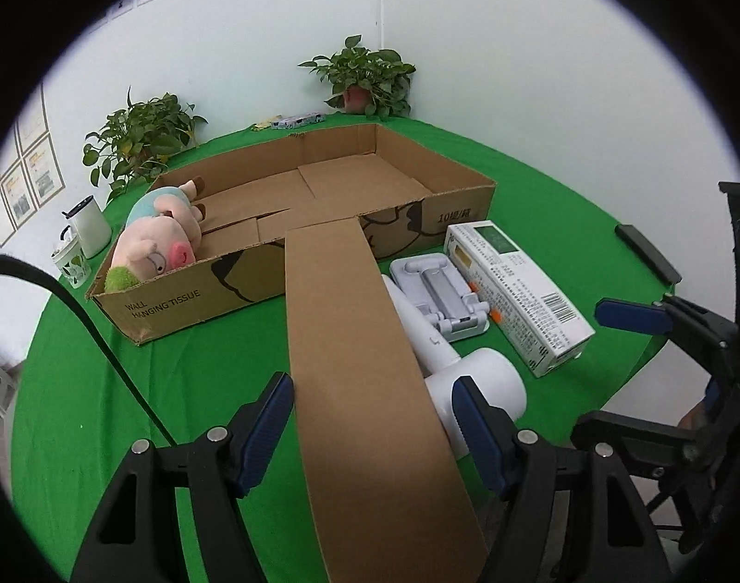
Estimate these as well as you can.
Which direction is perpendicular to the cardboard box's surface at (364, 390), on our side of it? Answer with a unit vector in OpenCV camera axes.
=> [-0.03, -0.72, -0.69]
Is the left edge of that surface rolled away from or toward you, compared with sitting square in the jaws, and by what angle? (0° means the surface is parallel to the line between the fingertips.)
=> Away from me by 2 degrees.
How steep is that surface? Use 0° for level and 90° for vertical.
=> 1 degree.
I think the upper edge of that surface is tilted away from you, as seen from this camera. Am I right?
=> Yes.
